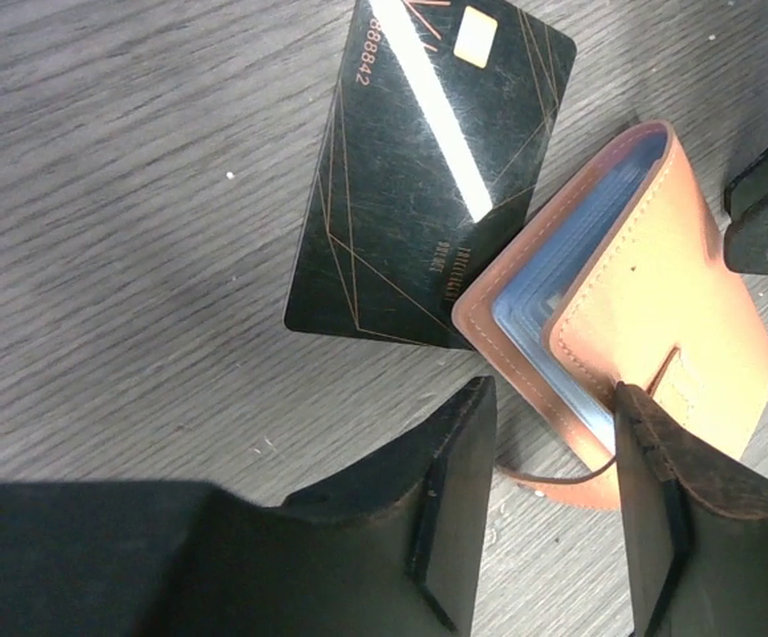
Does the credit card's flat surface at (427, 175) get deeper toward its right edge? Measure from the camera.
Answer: yes
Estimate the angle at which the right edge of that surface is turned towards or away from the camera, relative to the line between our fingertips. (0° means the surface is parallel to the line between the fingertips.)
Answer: 34 degrees away from the camera
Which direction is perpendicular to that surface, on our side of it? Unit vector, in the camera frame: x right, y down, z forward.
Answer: [0.32, 0.33, -0.89]
